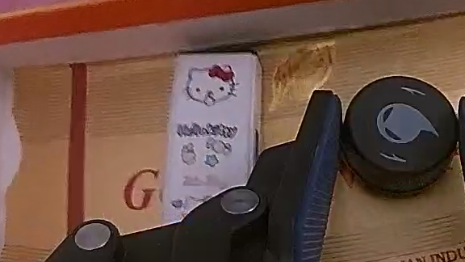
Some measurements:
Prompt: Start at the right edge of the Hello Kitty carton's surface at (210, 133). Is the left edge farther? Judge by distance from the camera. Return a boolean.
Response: true

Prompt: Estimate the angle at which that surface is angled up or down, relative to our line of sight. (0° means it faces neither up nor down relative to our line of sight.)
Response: 20 degrees up

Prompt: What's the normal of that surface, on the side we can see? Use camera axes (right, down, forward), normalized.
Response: [-0.18, -0.33, -0.93]

